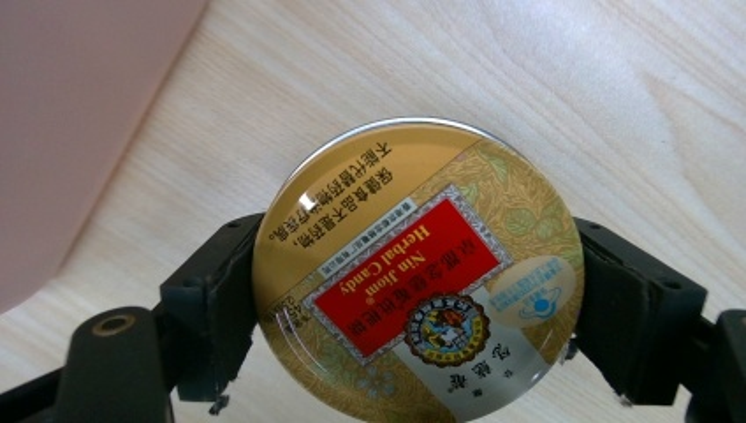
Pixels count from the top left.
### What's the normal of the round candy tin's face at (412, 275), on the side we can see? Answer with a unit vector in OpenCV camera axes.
(-0.04, 0.22, -0.97)

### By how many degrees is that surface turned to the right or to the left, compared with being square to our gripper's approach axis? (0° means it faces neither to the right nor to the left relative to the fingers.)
left by 3 deg

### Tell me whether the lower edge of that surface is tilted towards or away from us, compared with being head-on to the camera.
away

